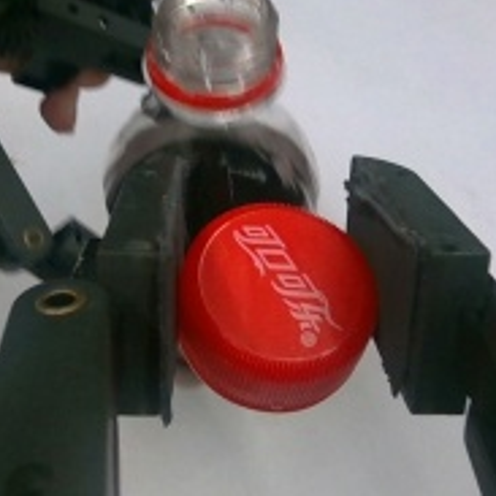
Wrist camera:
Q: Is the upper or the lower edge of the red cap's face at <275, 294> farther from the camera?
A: Upper.
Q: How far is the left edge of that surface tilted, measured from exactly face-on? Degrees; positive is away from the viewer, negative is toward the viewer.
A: -9
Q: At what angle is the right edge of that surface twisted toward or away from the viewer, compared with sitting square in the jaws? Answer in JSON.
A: {"direction": "away", "degrees": 3}
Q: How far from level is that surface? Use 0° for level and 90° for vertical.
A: 4 deg.
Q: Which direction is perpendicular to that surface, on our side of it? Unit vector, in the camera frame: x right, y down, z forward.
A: x=0.10, y=-0.51, z=-0.86
